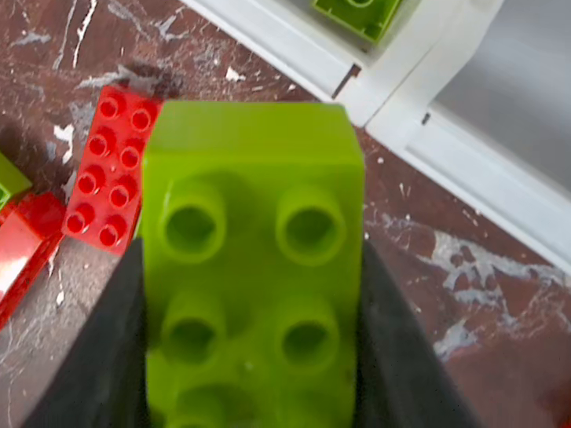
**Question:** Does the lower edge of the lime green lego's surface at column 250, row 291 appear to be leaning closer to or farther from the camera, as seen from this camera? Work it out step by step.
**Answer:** Normal (right, down, forward): x=0.07, y=0.50, z=-0.87
Result: Farther.

